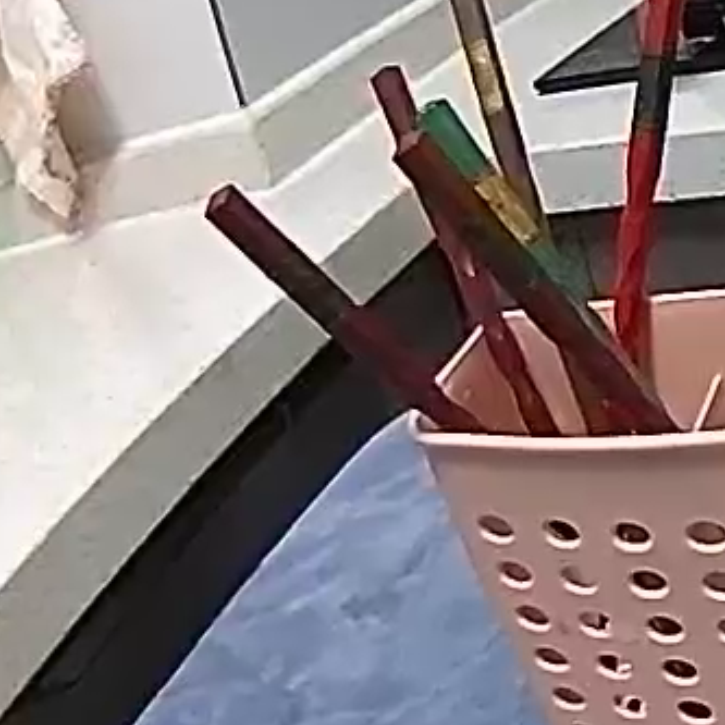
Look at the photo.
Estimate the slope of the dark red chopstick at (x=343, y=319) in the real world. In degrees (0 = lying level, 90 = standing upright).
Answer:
66°
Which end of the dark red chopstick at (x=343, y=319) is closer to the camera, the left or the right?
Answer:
the left end
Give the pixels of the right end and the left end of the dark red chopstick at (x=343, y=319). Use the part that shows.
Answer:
(x=479, y=444) and (x=212, y=191)
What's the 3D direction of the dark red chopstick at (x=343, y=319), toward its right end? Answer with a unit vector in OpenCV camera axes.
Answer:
x=0.68, y=0.59, z=0.44
